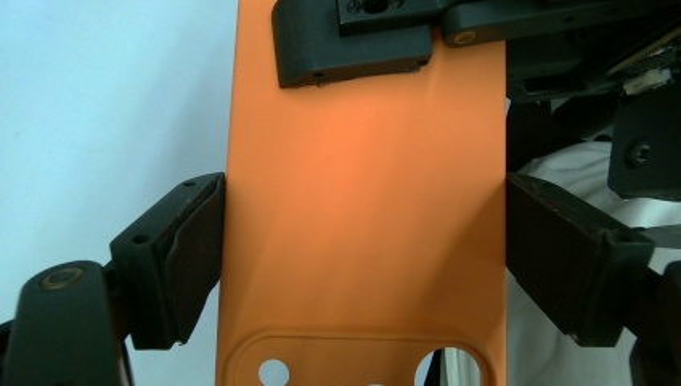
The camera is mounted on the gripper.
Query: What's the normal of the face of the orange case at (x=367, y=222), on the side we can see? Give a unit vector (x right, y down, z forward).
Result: [0.02, -0.12, -0.99]
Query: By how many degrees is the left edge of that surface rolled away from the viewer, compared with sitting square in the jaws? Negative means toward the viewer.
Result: -1
